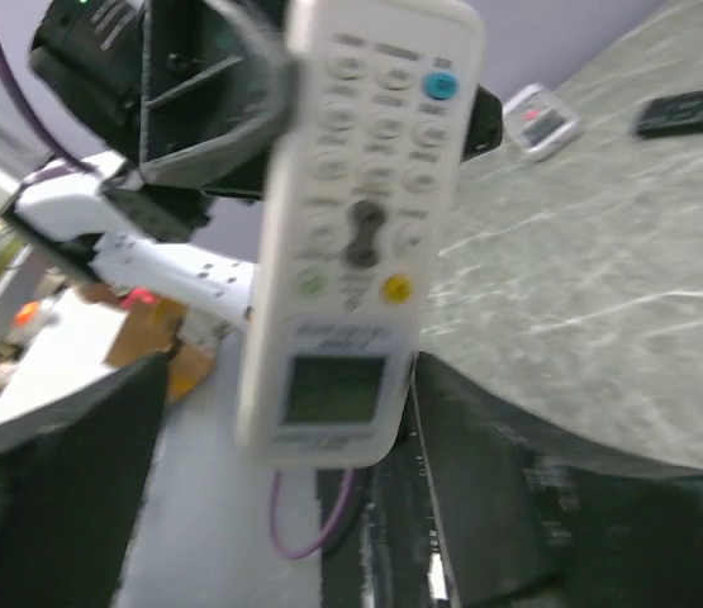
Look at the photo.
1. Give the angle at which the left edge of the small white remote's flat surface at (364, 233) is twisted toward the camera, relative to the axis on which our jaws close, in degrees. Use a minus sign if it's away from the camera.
16
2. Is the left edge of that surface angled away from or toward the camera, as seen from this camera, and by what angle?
22 degrees toward
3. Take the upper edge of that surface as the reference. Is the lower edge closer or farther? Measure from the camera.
farther
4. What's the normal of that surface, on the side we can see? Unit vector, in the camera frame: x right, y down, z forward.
x=0.35, y=0.33, z=-0.88
